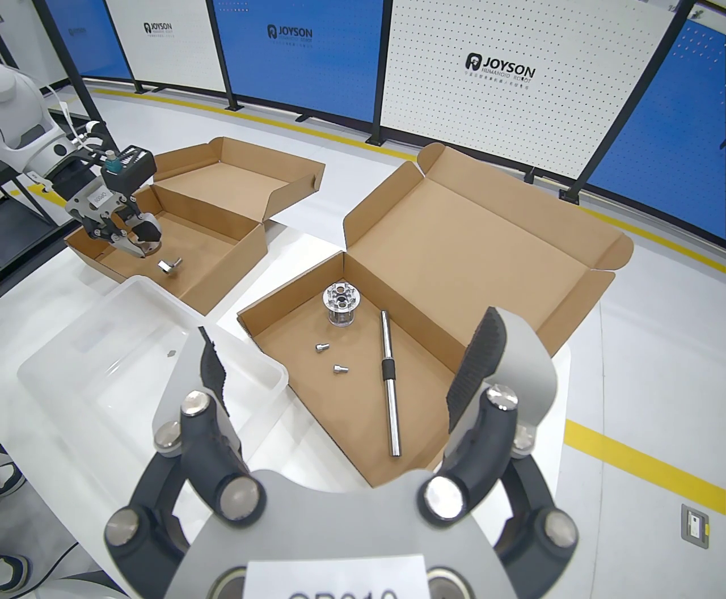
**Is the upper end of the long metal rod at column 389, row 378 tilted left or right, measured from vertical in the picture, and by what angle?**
Left by 5°.

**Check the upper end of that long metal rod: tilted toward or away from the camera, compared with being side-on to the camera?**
Away.

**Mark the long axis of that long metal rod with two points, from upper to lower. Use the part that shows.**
column 384, row 310 and column 396, row 457

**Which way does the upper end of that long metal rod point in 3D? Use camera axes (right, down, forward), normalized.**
x=-0.03, y=-0.85, z=0.53

